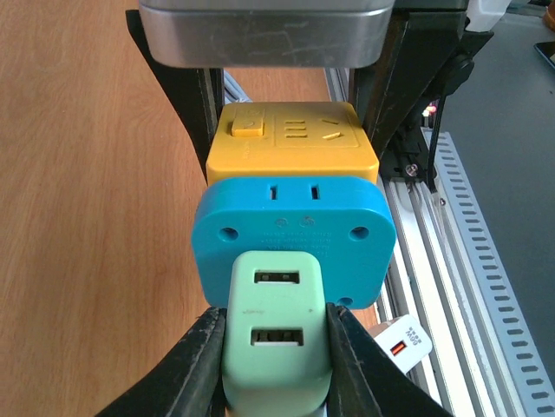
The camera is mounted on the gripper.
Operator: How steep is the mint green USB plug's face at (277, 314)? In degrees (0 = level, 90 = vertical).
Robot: 23°
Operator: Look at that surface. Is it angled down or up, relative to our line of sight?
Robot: Up
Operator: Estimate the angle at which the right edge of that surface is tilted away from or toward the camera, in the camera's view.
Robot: 2° away from the camera
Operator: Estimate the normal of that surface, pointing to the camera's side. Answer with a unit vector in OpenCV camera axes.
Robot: x=0.04, y=-0.74, z=-0.67
